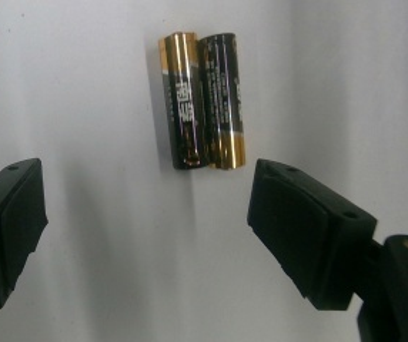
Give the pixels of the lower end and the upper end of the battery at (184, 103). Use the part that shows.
(188, 168) and (178, 32)

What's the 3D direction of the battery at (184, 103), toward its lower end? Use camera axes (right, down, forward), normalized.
[0.06, 0.99, 0.16]

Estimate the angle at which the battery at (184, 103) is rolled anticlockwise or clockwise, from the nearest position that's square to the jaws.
anticlockwise by 6°

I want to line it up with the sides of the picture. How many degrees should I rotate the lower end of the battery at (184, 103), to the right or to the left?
turn it to the left by 4°

